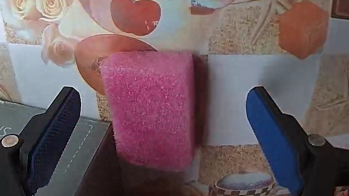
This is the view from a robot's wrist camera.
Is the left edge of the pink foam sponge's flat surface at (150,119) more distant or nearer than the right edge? More distant
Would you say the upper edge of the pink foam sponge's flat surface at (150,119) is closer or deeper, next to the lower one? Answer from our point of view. Closer
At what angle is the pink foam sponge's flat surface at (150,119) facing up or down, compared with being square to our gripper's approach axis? 1° down
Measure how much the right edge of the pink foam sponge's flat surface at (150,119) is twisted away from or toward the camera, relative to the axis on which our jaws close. 11° toward
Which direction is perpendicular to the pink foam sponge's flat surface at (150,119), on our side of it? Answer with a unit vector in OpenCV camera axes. (-0.13, 0.54, -0.83)
